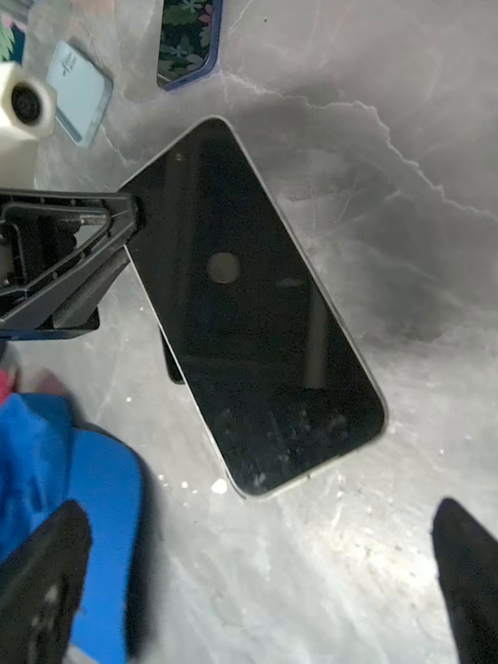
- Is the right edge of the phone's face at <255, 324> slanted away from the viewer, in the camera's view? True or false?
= false
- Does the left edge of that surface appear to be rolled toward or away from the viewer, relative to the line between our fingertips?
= away
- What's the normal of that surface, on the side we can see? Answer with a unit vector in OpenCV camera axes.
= x=-0.34, y=-0.01, z=-0.94
